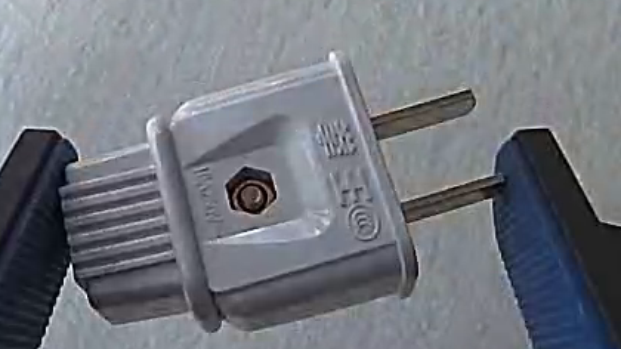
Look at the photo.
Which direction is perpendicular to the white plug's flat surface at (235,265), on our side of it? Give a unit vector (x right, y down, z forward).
[-0.09, -0.29, -0.95]
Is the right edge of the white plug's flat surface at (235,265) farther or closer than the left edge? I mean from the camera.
closer
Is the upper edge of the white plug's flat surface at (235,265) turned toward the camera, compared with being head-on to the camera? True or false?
false
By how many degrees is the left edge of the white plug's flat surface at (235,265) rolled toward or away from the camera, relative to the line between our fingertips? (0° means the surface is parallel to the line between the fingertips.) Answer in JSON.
{"direction": "away", "degrees": 7}
